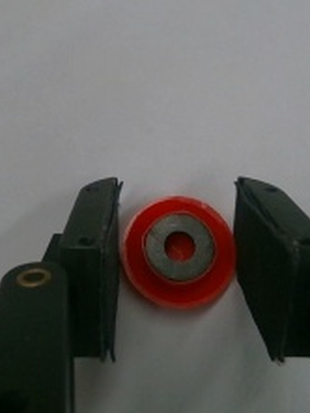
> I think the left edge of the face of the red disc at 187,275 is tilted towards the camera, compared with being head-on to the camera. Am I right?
yes
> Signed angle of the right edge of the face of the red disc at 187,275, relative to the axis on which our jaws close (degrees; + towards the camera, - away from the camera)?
-3
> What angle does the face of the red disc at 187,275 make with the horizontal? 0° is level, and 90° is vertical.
10°
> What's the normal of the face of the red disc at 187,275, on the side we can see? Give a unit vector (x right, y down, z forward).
(0.11, -0.17, -0.98)
